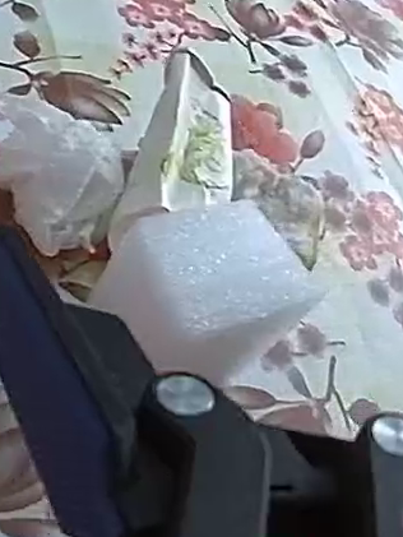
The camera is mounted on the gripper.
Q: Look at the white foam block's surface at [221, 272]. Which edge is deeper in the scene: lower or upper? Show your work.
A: Normal (right, down, forward): (0.43, -0.56, -0.70)
Result: upper
